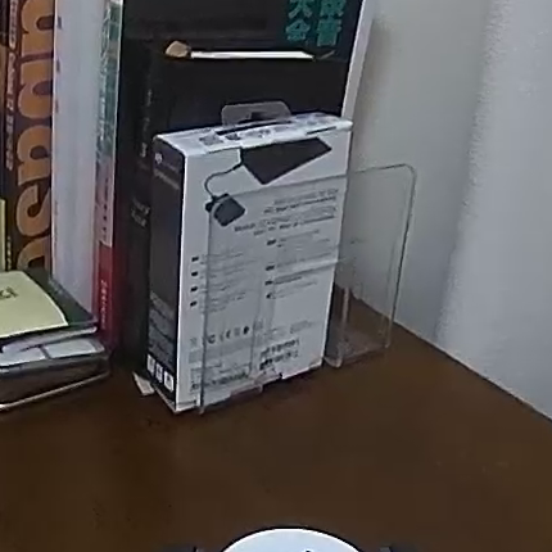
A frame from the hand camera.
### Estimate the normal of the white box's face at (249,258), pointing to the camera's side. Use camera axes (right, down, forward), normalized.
x=0.58, y=0.39, z=-0.72

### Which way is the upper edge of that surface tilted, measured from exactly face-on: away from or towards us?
Towards us

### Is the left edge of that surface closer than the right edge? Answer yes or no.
Yes

